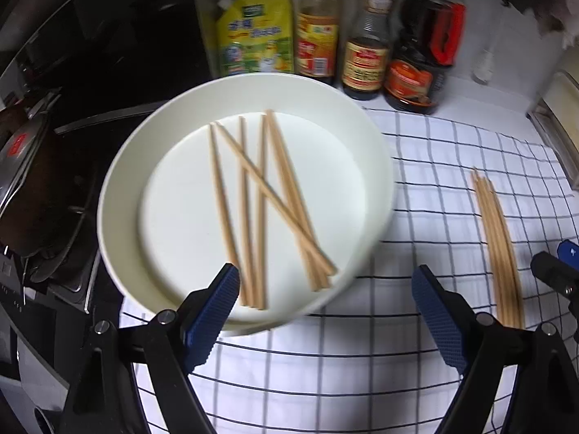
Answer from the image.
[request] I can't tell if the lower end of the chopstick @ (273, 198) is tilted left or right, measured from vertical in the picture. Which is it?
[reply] right
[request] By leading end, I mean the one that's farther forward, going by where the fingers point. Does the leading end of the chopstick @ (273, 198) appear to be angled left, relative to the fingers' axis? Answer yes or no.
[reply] yes
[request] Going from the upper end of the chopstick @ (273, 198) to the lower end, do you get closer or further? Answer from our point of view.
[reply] closer
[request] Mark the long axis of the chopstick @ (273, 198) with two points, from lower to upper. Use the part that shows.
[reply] (334, 274) and (216, 120)
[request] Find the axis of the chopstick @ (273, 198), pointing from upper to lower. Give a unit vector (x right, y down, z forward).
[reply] (0.56, 0.71, -0.43)
